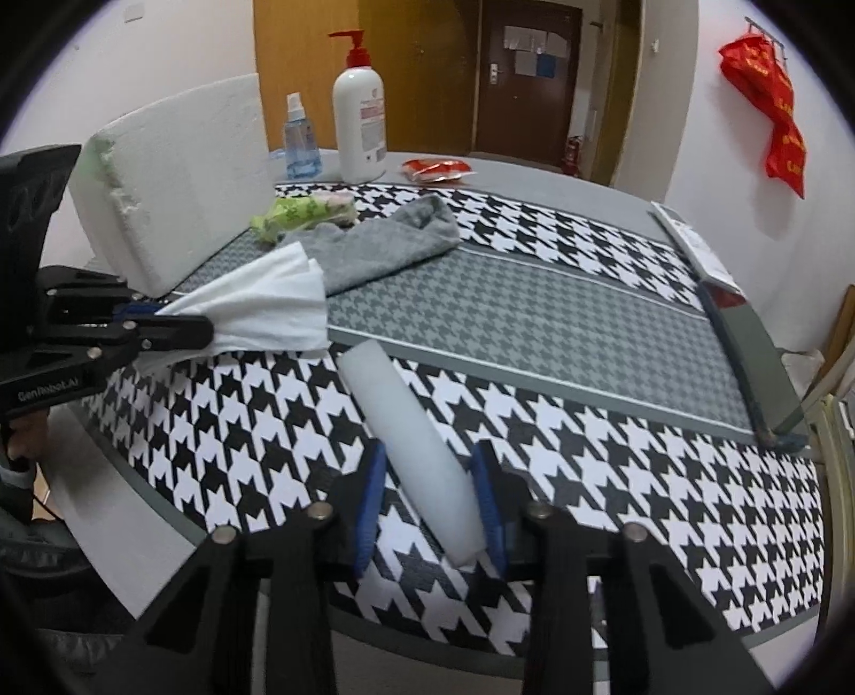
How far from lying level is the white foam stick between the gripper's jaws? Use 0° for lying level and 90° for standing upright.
0°.
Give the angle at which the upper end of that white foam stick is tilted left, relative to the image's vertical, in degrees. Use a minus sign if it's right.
31
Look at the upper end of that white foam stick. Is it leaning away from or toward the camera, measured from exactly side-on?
Away.
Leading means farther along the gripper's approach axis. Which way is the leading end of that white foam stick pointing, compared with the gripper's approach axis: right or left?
Left.
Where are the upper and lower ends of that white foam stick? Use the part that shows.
(356, 346) and (479, 555)
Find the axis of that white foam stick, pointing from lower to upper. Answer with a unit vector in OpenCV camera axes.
(-0.48, -0.64, 0.60)
